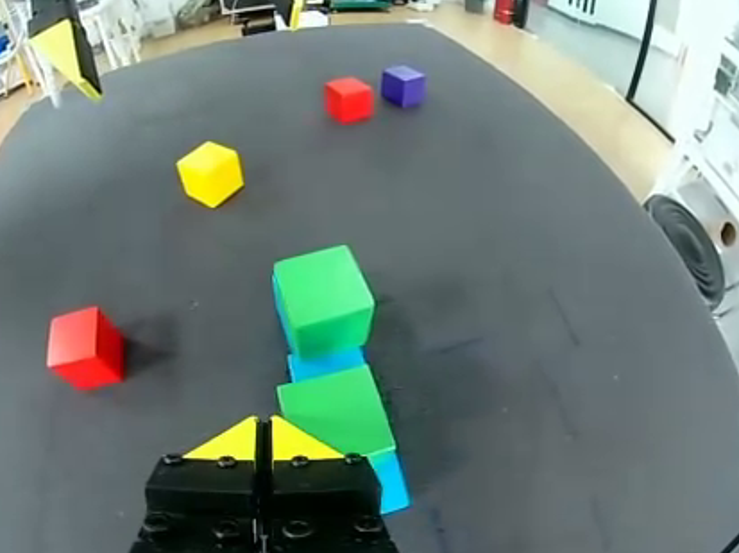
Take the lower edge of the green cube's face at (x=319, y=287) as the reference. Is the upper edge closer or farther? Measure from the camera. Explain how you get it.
Normal (right, down, forward): x=0.10, y=-0.58, z=-0.81
Result: farther
